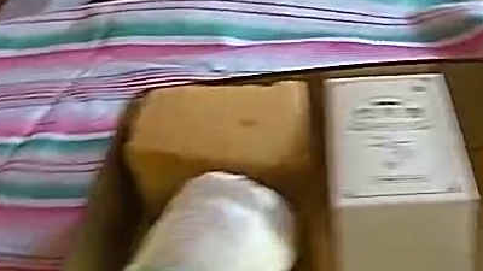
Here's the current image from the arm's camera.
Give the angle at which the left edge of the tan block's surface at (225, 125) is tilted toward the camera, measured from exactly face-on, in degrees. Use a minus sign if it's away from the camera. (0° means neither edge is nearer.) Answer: -8
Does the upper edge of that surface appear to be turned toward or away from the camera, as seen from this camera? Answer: Away.
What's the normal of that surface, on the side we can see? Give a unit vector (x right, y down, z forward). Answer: x=-0.08, y=-0.68, z=-0.72
